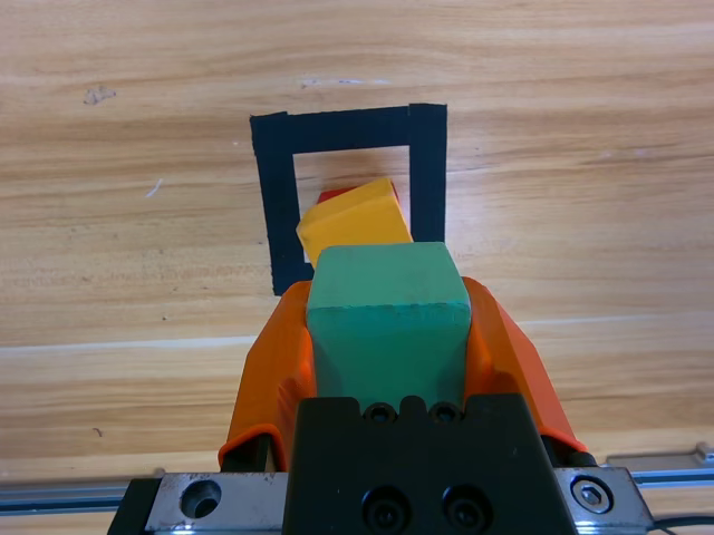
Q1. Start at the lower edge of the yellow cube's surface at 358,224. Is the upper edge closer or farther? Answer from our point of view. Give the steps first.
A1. Normal (right, down, forward): (0.00, 0.32, -0.95)
Result: Closer

